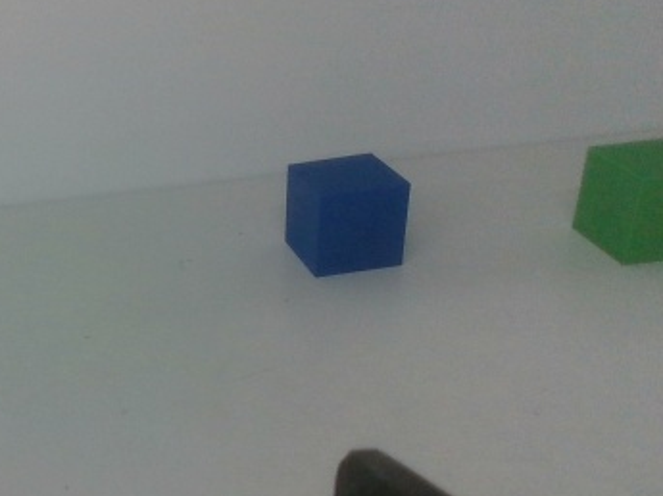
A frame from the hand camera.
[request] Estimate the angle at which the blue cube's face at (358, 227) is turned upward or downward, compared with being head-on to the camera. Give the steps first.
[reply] Normal (right, down, forward): x=0.32, y=0.48, z=-0.82
Result: 29° down
